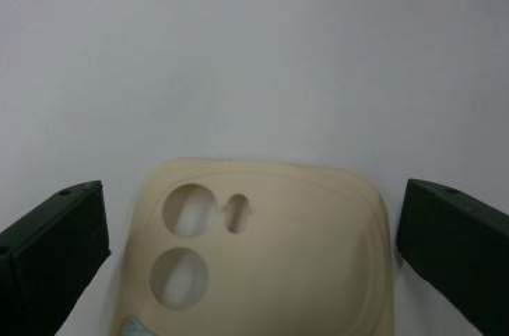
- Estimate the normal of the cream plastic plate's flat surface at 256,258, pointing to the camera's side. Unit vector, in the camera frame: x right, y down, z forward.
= [-0.03, -0.34, -0.94]
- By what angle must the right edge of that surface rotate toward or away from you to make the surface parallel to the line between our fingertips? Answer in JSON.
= {"turn": "away", "degrees": 6}
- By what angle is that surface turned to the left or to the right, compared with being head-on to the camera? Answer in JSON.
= {"direction": "left", "degrees": 1}
